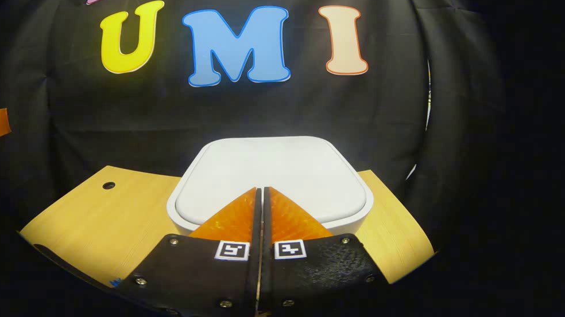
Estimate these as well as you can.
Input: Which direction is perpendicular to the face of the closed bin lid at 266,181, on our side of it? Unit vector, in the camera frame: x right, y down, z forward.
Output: [0.02, -0.85, -0.53]
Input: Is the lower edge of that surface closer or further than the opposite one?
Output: closer
